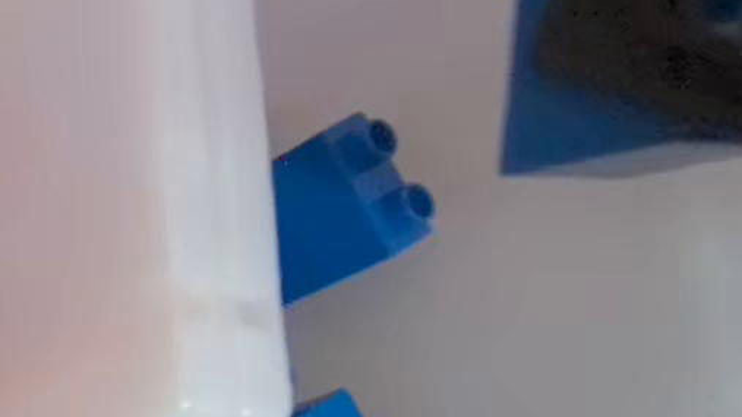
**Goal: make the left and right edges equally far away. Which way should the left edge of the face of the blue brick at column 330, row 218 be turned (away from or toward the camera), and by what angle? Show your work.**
Normal (right, down, forward): [-0.40, 0.24, -0.88]
Result: turn it toward the camera by 26°

